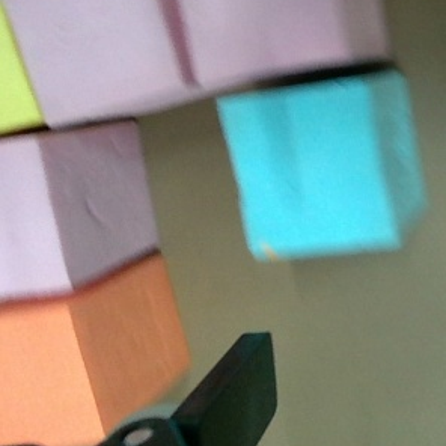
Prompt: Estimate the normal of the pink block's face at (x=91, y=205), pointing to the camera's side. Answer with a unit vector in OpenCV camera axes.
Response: [0.87, -0.06, -0.49]

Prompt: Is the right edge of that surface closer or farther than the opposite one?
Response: Farther.

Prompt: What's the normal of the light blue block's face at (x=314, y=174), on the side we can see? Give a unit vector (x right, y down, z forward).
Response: [-0.46, 0.27, -0.85]

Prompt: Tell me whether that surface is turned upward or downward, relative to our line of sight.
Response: Downward.

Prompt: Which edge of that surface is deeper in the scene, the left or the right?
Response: The left edge.

